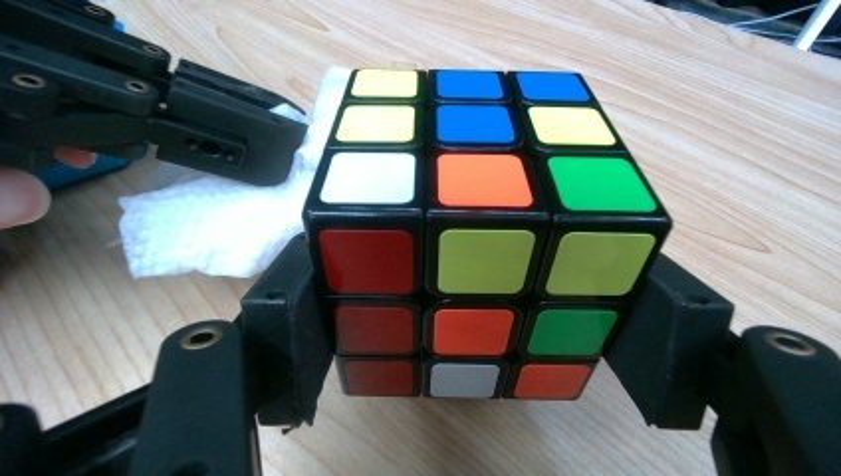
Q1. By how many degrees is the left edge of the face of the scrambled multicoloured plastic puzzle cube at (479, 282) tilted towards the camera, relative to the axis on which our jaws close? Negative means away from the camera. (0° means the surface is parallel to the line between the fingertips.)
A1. 0

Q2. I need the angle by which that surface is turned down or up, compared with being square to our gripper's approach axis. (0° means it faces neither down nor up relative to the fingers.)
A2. down by 22°

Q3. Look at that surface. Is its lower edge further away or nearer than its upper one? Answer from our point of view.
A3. further away

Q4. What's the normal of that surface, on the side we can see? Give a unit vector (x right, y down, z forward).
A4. (0.00, 0.64, -0.77)

